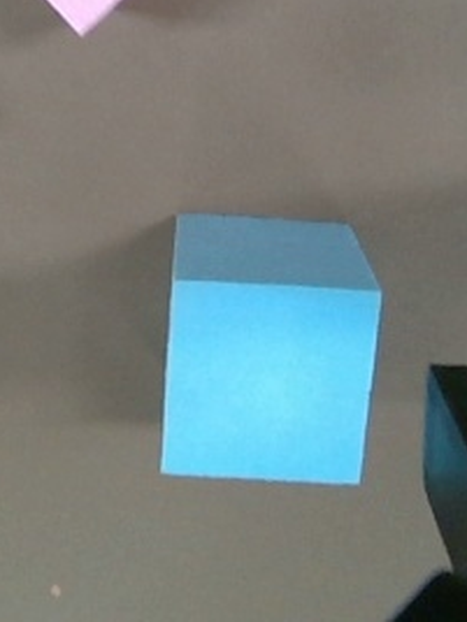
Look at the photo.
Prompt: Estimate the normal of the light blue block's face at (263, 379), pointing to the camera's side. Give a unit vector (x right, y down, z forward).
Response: (0.04, 0.41, -0.91)

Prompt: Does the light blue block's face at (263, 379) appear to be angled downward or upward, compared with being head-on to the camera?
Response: Downward.

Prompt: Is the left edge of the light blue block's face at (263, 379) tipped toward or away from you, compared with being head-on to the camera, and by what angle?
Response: Toward me by 5°.

